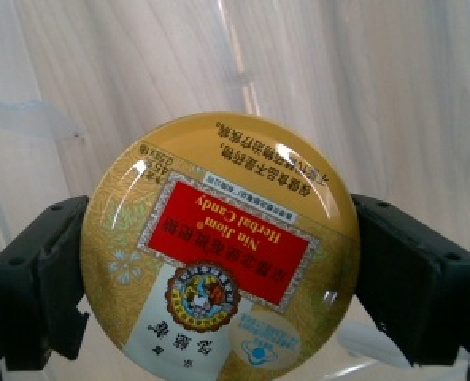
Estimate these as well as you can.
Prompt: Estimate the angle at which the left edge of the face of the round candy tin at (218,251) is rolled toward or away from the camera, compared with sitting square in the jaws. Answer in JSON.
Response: {"direction": "none", "degrees": 0}

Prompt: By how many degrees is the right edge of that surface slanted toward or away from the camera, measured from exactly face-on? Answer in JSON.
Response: {"direction": "away", "degrees": 5}

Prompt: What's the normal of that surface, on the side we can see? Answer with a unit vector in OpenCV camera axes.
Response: (0.14, 0.07, -0.99)

